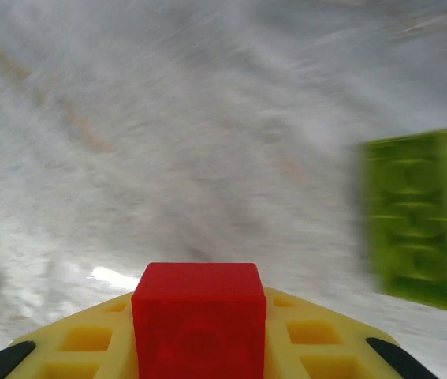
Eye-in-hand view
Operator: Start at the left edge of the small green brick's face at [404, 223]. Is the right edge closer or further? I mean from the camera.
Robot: Closer.
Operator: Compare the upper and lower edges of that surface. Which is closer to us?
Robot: The upper edge.
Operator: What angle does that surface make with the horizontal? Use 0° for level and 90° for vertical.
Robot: 51°.
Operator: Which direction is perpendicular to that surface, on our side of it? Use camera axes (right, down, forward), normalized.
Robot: (-0.76, 0.12, -0.64)
